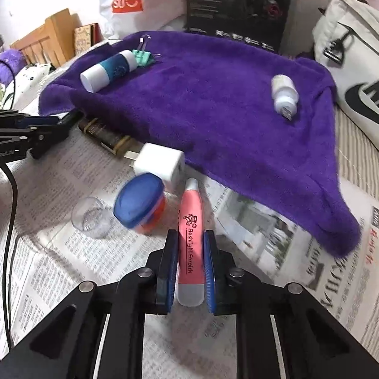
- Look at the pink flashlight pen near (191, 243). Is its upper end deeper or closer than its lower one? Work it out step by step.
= Ends: upper (192, 178); lower (190, 307)
Axis, lower to upper (right, down, forward): x=0.02, y=-0.84, z=0.54
Result: Deeper
